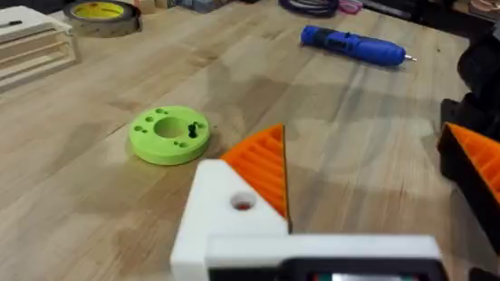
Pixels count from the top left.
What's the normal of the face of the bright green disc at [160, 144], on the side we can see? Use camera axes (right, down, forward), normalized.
x=0.10, y=-0.73, z=-0.68
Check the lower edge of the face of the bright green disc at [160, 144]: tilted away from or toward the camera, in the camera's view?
toward
